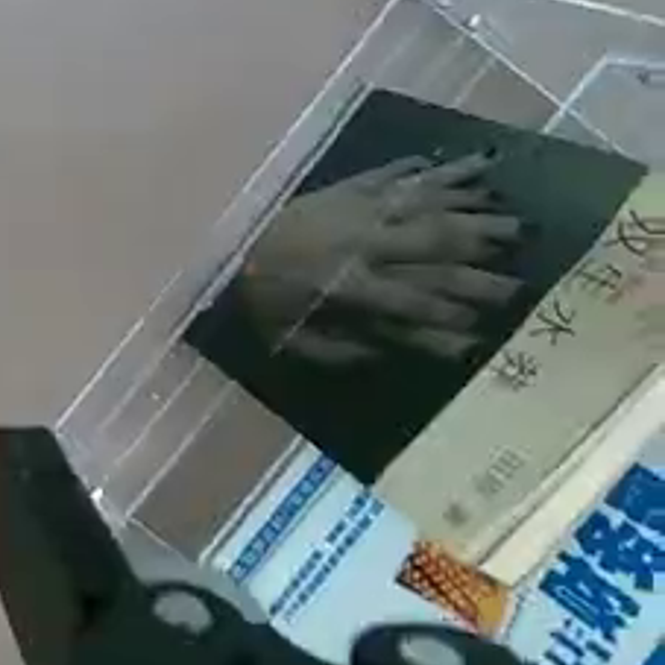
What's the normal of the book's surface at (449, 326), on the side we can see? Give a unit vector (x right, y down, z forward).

[-0.57, -0.51, -0.64]

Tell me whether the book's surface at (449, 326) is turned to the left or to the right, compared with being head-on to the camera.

To the left

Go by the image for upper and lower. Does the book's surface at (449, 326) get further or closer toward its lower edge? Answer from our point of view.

Closer

